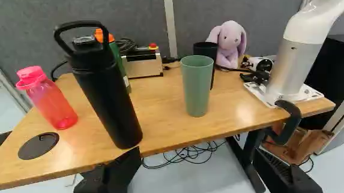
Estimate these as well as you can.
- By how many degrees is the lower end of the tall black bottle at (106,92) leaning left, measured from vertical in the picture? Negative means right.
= -24
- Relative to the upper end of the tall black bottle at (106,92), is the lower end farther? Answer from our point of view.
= Yes
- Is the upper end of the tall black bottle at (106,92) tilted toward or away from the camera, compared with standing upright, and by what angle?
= Toward by 1 degree
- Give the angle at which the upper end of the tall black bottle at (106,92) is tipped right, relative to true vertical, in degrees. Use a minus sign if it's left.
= 0
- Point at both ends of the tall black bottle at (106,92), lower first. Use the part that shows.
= (131,146) and (75,21)
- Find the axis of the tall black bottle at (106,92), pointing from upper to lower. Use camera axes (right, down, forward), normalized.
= [0.08, 0.83, 0.55]
